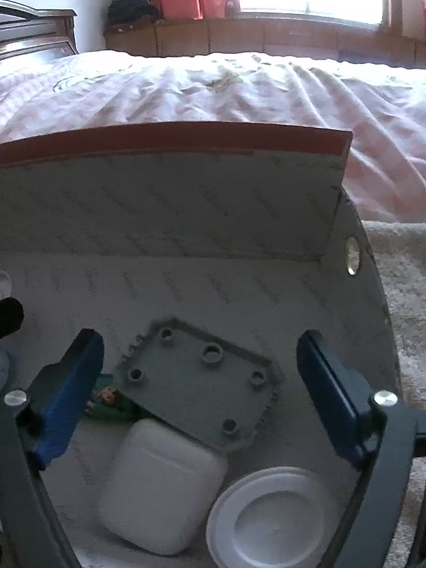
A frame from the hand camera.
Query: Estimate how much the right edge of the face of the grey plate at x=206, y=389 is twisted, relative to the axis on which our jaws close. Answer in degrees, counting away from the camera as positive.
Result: -4
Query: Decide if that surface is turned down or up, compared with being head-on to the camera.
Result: up
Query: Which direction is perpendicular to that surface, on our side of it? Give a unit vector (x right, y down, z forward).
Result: x=-0.04, y=-0.62, z=-0.78
